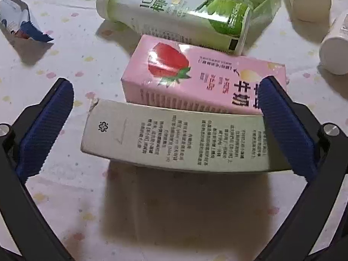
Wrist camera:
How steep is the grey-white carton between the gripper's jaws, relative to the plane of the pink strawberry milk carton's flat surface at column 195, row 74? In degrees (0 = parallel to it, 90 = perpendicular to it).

2°

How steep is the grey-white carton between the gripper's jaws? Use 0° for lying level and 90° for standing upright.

0°

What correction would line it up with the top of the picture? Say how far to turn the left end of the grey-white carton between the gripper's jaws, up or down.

Turn it down by 8°

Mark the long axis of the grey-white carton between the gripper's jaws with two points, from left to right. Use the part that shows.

column 85, row 121 and column 291, row 148

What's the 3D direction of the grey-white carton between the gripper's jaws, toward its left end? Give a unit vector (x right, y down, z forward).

x=-0.99, y=-0.17, z=0.01

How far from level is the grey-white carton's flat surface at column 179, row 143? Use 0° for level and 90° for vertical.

3°

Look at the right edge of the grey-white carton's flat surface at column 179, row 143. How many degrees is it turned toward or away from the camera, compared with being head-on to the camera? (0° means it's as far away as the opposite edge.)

Away from the camera by 4°

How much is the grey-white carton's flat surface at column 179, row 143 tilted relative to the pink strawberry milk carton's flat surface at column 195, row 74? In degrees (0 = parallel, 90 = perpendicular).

4°

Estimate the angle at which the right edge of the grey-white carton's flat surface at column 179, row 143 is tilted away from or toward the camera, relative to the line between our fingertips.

Toward the camera by 1°

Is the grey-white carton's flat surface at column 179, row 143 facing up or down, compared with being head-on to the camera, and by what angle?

Up by 14°

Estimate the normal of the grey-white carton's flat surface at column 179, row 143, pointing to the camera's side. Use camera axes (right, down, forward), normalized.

x=0.04, y=-0.29, z=-0.96

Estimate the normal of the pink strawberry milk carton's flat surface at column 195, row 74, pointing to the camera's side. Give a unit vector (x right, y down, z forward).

x=0.08, y=-0.35, z=-0.93

